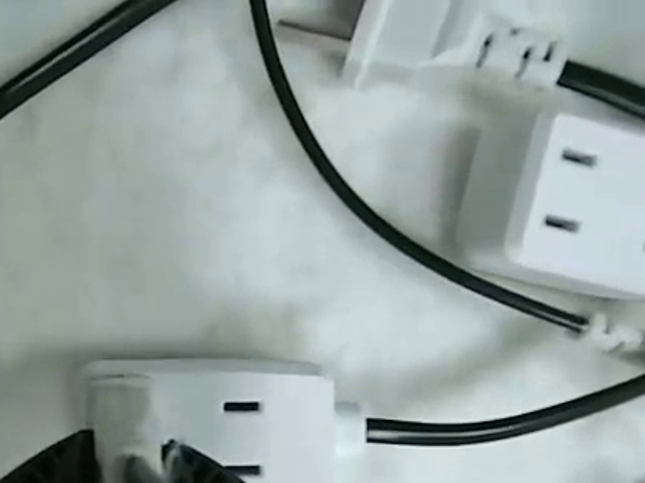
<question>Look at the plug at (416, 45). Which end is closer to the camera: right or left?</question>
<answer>left</answer>
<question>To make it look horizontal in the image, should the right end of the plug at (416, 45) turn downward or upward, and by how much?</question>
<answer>turn it up by 4°</answer>
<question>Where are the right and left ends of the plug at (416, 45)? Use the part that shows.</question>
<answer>(567, 56) and (278, 37)</answer>
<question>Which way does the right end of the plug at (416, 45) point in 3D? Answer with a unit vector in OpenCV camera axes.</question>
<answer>(0.97, 0.07, 0.23)</answer>
